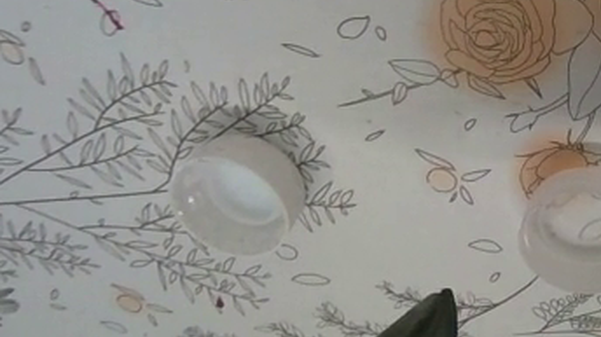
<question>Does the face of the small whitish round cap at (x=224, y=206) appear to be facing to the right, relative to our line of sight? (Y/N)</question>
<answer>N</answer>
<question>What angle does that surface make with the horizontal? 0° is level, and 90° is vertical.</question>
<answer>8°.</answer>
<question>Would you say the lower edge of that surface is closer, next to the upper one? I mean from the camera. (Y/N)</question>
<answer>N</answer>
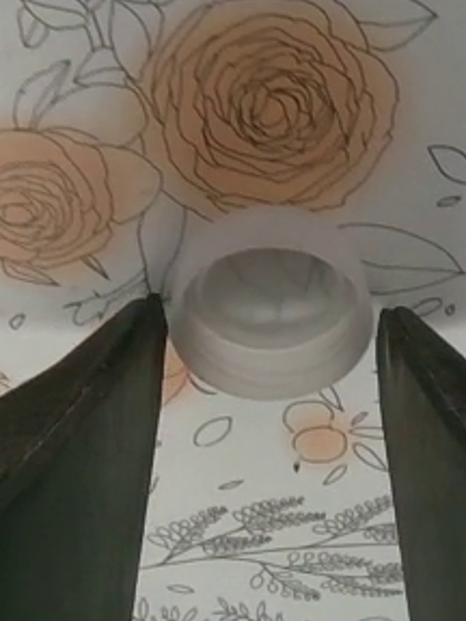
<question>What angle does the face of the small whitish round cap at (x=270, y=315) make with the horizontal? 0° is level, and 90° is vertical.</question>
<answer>20°.</answer>
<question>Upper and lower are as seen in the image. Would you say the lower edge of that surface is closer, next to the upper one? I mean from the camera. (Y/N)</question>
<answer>N</answer>
